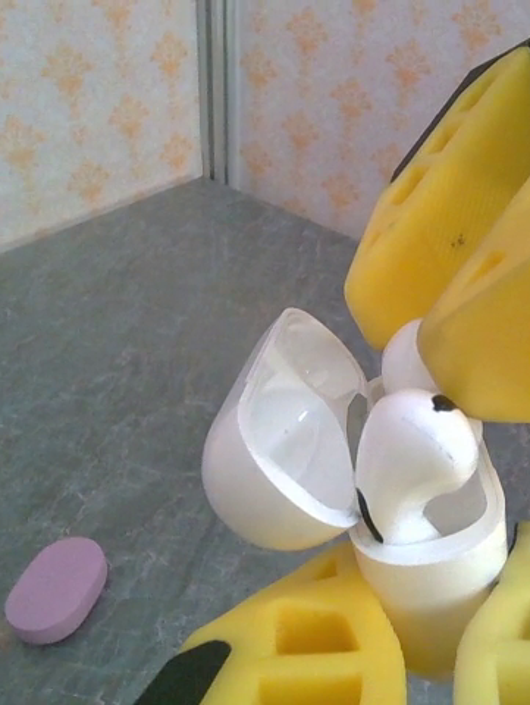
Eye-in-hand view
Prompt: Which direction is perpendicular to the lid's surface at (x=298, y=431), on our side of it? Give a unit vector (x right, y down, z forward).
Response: x=0.53, y=-0.72, z=-0.45

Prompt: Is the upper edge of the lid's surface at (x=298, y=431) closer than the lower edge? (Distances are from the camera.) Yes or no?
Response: No.

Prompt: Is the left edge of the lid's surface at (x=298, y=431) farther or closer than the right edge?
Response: Closer.

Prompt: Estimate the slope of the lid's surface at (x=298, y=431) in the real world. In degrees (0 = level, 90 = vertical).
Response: 31°.

